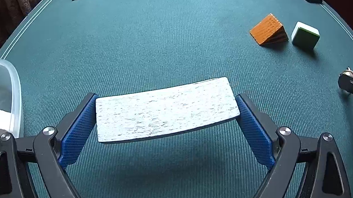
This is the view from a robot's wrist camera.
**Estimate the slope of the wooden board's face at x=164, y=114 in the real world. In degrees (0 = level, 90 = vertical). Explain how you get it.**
Normal (right, down, forward): [0.04, -0.41, -0.91]
Up: [0.00, -0.49, -0.87]
Result: 6°.

